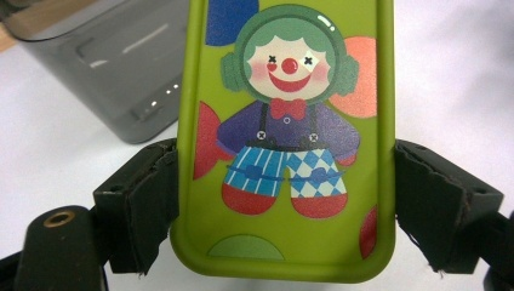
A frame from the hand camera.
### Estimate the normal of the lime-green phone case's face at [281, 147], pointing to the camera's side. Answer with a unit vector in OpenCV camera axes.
[-0.07, -0.10, -0.99]

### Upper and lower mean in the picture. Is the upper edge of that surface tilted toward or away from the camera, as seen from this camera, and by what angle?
Away by 5 deg.

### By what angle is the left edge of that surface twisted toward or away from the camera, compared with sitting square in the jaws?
Away by 4 deg.

